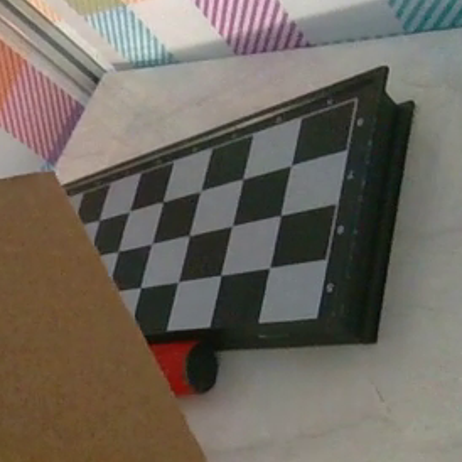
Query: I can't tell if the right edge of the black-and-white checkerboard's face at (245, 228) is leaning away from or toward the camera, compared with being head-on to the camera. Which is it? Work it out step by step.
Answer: Normal (right, down, forward): x=-0.58, y=-0.48, z=-0.66
Result: toward the camera
